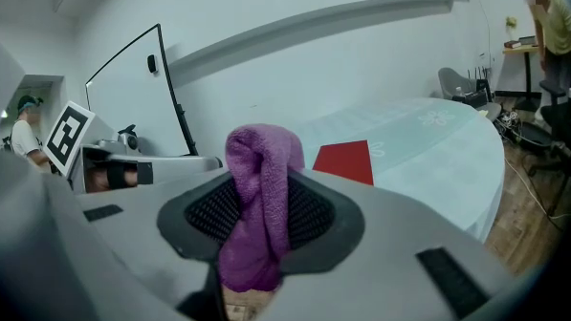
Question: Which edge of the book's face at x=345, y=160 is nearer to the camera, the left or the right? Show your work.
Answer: Normal (right, down, forward): (-0.28, -0.83, -0.48)
Result: right

